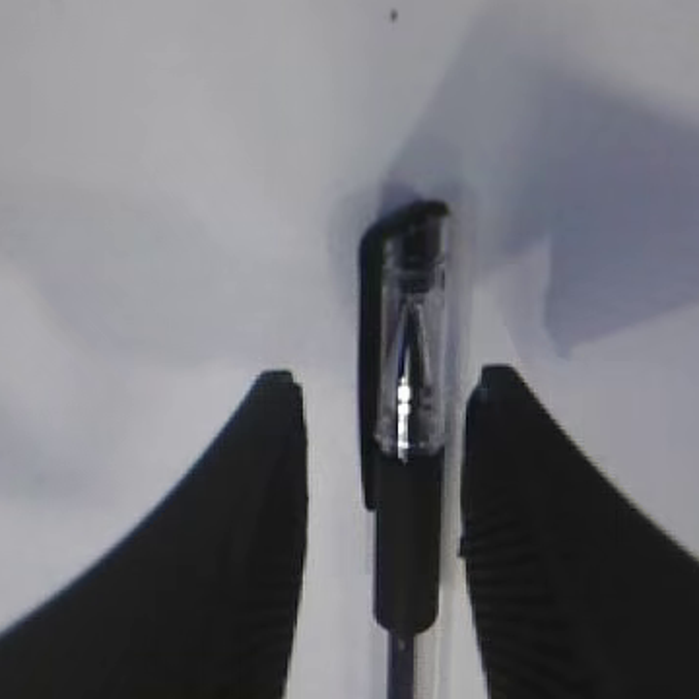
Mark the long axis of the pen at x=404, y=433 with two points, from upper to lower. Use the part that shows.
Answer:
x=404, y=202 and x=404, y=698
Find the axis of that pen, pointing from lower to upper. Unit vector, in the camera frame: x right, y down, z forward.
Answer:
(-0.02, -0.90, -0.43)
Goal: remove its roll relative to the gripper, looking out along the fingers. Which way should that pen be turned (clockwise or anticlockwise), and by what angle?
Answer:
0°
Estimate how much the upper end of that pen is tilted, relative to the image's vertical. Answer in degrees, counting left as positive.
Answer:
0
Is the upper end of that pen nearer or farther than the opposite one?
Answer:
Nearer
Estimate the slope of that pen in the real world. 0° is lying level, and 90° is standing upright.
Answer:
3°
